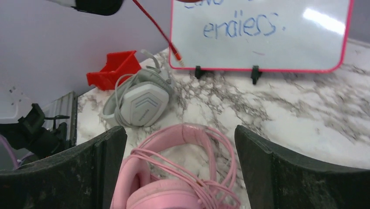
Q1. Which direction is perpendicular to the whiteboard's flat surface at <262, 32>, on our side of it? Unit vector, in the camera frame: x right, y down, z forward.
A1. (-0.57, 0.06, -0.82)

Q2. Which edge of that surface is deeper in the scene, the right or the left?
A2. Left.

